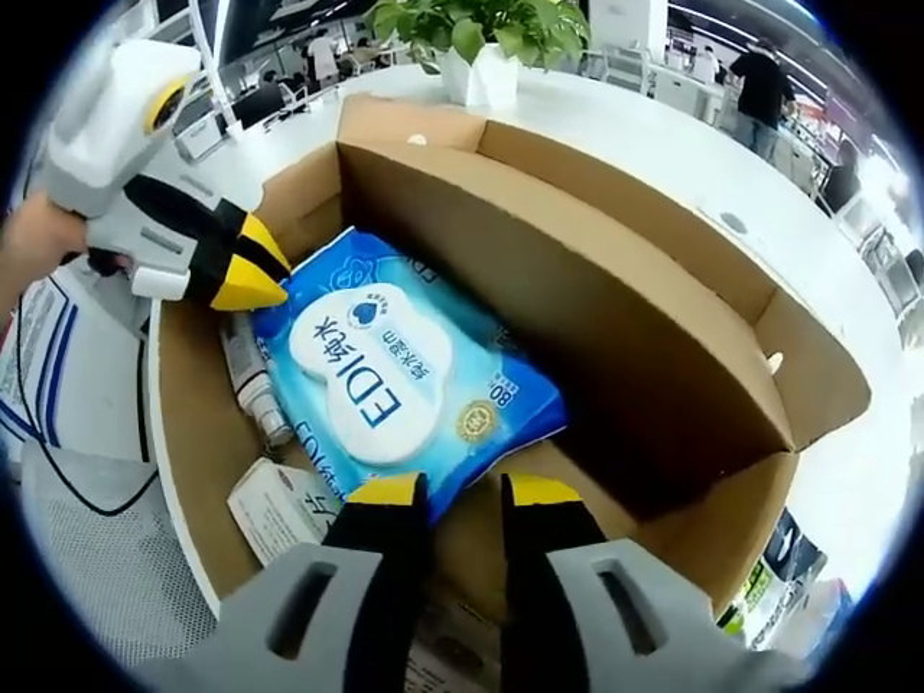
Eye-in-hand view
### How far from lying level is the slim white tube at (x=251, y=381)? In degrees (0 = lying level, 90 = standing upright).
5 deg.

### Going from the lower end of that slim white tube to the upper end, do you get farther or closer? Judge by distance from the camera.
Farther.

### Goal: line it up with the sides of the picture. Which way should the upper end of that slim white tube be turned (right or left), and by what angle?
Turn it right by 21 deg.

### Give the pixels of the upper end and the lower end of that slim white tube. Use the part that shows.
(x=229, y=314) and (x=280, y=445)

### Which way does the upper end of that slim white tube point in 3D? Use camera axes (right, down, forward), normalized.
(-0.65, -0.67, 0.35)

